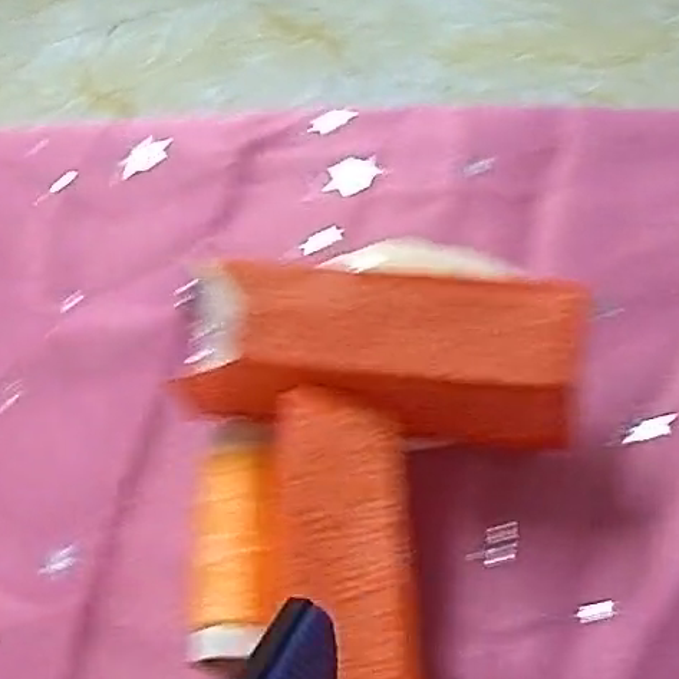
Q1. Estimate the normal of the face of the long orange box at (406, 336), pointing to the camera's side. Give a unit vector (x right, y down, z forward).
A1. x=-0.21, y=-0.33, z=-0.92

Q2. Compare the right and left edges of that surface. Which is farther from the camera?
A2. The left edge.

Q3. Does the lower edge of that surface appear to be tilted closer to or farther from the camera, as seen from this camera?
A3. Closer to the camera.

